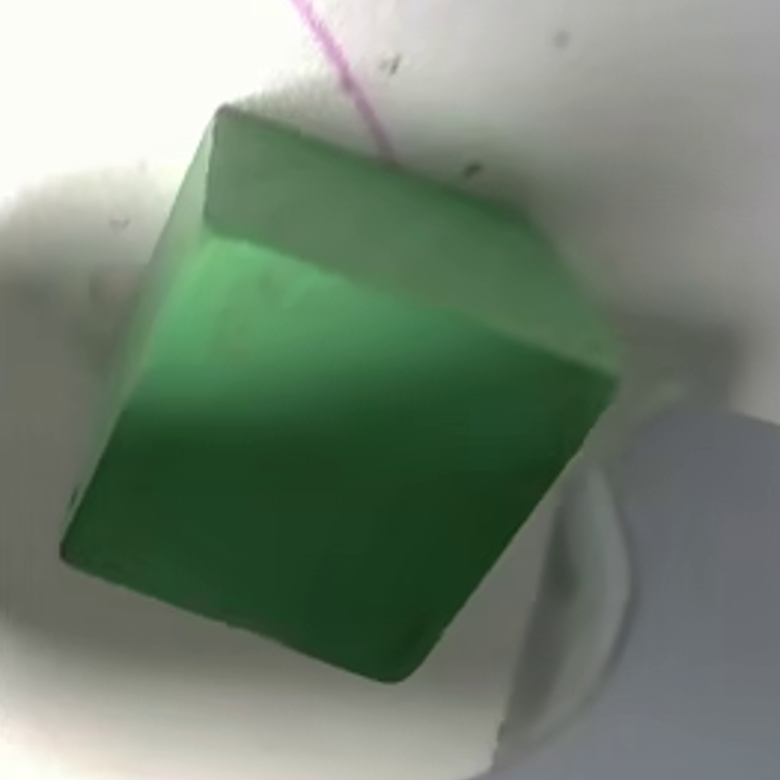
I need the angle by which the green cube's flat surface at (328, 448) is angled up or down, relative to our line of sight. Down by 28 deg.
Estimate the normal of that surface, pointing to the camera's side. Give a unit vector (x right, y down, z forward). (0.10, 0.42, -0.90)
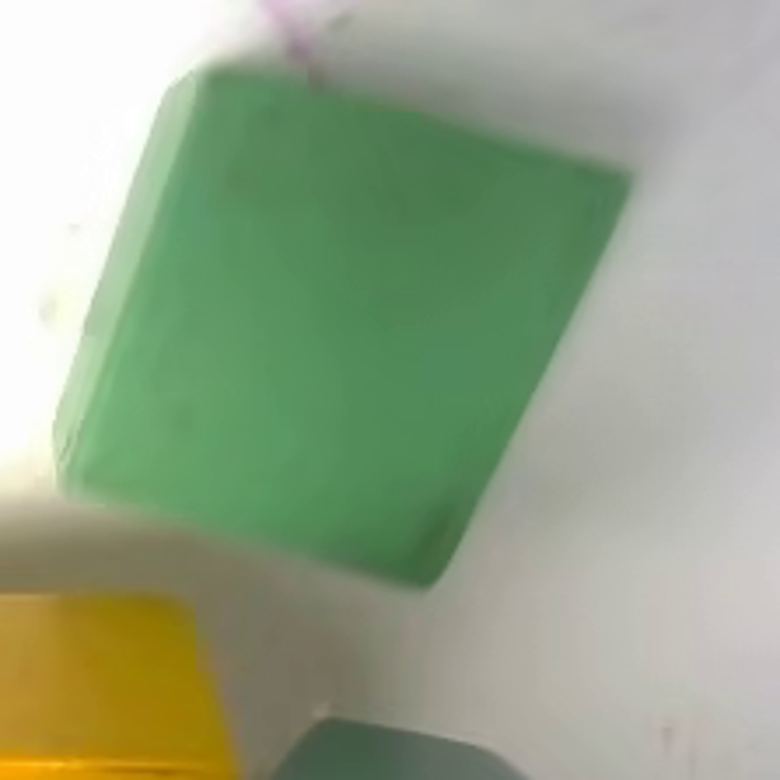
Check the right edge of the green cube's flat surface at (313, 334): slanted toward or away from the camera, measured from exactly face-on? Away from the camera.
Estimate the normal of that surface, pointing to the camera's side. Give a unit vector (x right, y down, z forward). (0.22, 0.09, -0.97)
